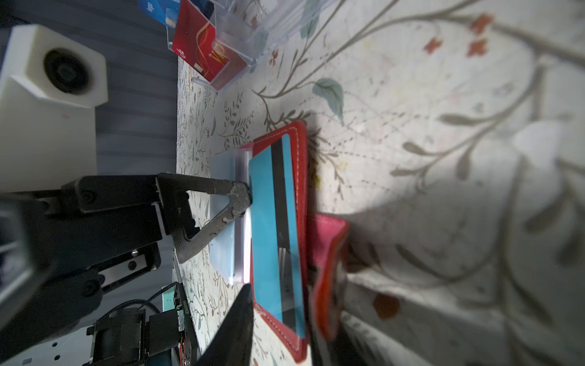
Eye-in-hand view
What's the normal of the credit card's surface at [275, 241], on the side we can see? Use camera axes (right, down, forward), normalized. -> (-0.81, 0.00, -0.58)
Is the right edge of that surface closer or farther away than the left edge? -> closer
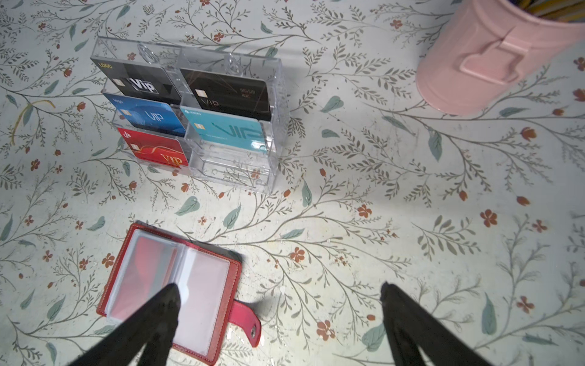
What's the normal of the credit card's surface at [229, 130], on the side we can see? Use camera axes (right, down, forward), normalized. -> (-0.25, 0.90, -0.36)
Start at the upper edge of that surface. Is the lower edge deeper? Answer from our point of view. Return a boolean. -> true
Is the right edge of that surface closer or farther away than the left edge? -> closer
